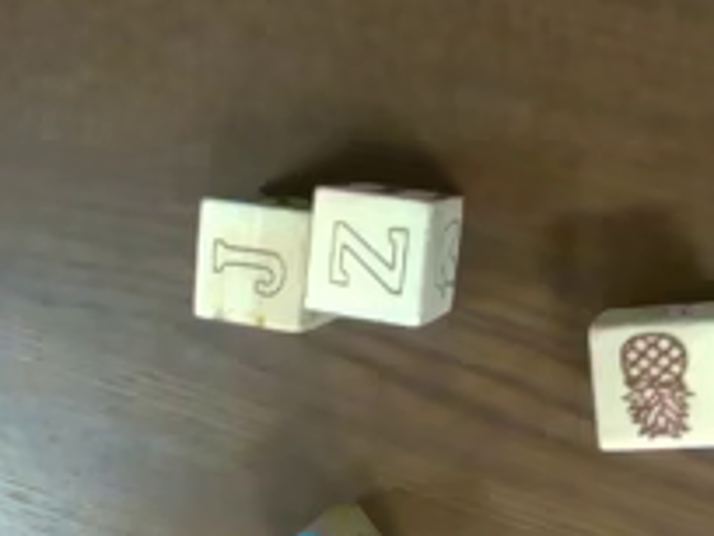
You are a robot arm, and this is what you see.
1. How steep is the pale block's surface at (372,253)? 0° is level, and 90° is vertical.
0°.
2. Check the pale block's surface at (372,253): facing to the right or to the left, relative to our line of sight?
Left.
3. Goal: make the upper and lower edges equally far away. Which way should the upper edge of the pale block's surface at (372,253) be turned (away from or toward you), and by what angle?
Turn it away from me by 6°.
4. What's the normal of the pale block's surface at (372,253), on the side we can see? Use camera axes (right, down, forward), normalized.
[-0.34, 0.10, -0.93]
